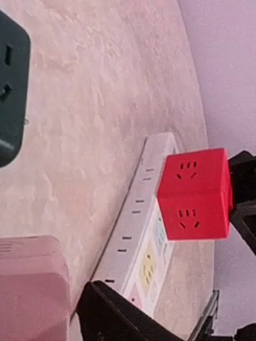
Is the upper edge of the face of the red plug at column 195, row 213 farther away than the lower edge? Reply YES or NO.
NO
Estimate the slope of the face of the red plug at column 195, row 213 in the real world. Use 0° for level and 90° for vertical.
88 degrees
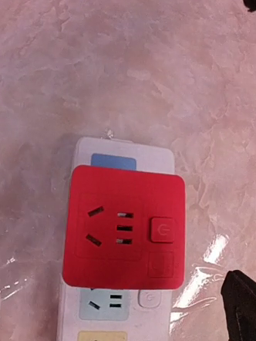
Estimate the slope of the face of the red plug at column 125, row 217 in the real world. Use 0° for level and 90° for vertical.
2 degrees
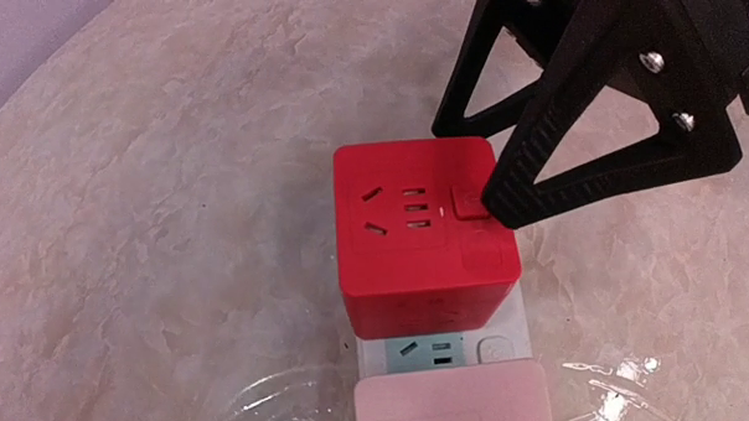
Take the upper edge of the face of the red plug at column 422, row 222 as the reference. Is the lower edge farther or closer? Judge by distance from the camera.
Closer
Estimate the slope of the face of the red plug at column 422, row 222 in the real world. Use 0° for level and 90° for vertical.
2 degrees
